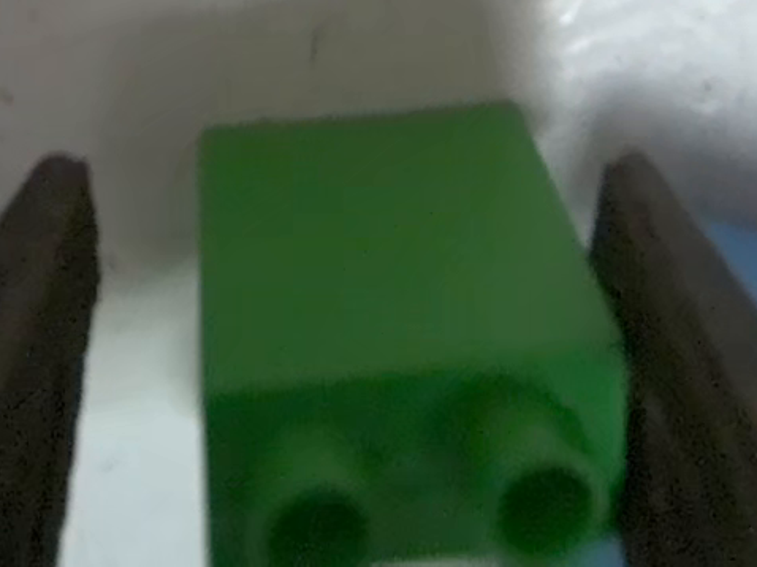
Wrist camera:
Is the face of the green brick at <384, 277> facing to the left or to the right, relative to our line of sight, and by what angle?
1° to the right
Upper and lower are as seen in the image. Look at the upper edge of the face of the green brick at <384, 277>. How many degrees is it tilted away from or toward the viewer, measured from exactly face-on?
53° away from the viewer
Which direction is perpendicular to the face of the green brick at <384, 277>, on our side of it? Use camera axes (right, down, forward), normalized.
(0.01, -0.80, -0.60)
